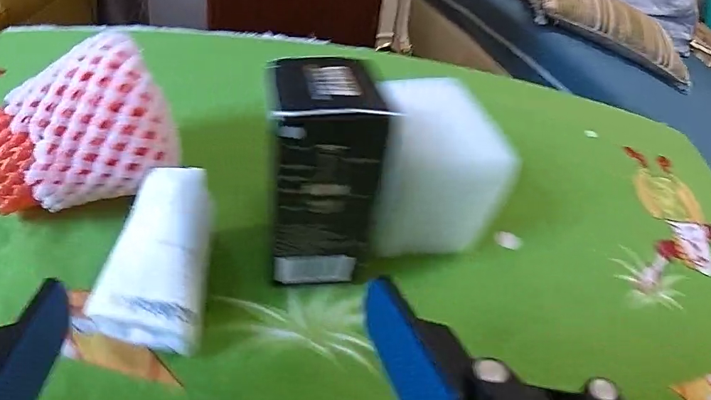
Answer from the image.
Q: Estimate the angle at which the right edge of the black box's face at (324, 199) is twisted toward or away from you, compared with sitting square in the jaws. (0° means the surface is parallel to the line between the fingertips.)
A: 3 degrees toward.
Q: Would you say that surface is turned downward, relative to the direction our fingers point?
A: Yes.
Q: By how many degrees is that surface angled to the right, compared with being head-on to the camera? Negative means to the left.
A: 10
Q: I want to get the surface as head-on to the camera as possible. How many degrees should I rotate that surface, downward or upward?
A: Turn it 43 degrees up.
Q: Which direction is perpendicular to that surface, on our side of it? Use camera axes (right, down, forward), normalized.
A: (0.18, 0.67, -0.72)
